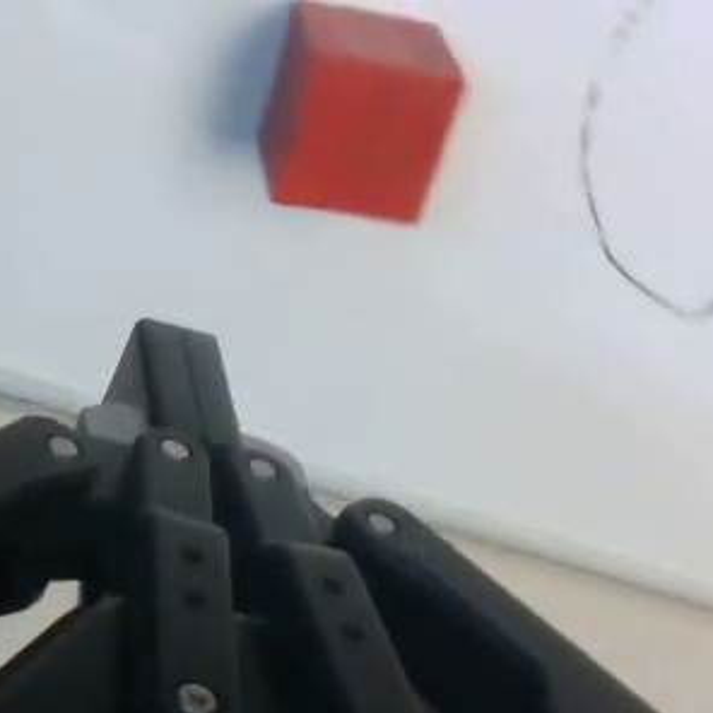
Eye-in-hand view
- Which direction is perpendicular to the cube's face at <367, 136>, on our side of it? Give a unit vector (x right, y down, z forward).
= (0.09, 0.50, -0.86)
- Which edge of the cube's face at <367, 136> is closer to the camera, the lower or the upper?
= Upper.
